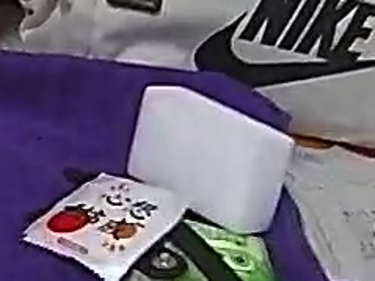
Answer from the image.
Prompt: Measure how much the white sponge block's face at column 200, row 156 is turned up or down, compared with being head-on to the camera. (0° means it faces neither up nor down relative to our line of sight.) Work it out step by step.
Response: Normal (right, down, forward): [-0.56, -0.03, -0.83]
Result: 1 degree up

